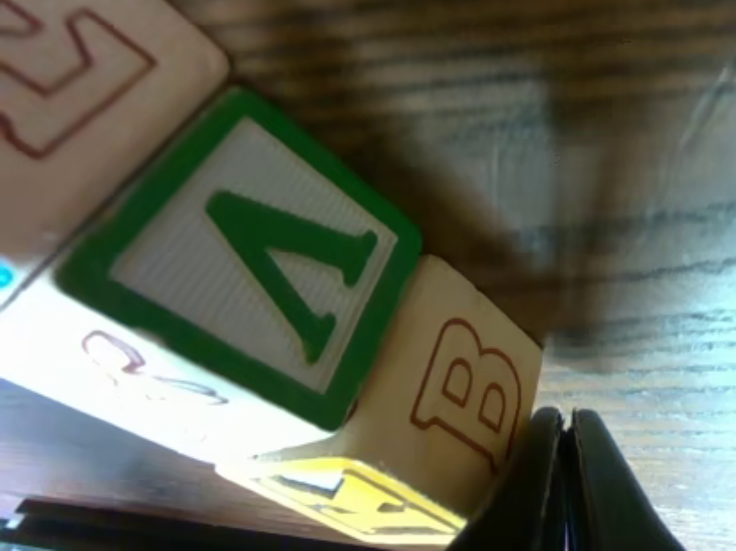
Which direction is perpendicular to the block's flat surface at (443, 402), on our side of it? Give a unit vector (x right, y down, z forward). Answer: (0.49, -0.18, -0.85)
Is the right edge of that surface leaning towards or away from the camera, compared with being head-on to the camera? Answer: Away
